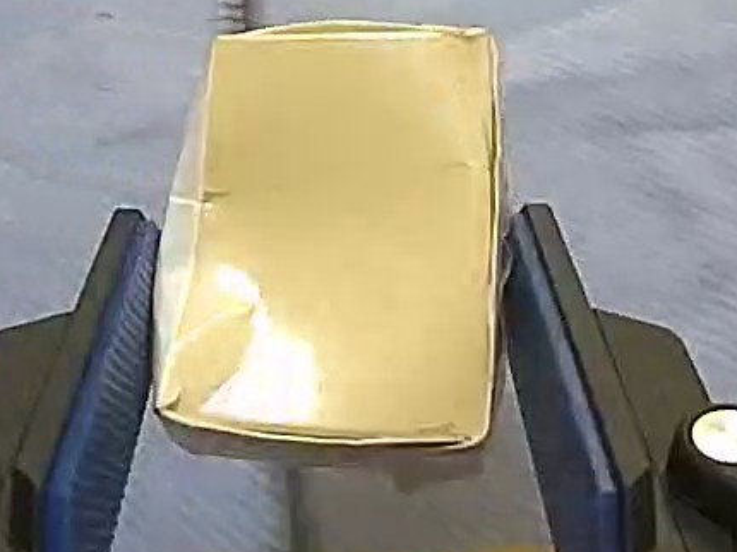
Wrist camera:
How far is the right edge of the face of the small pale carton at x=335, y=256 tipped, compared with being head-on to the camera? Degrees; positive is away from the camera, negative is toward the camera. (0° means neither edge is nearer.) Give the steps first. Normal (right, down, forward): [-0.05, -0.35, -0.94]
Result: -5
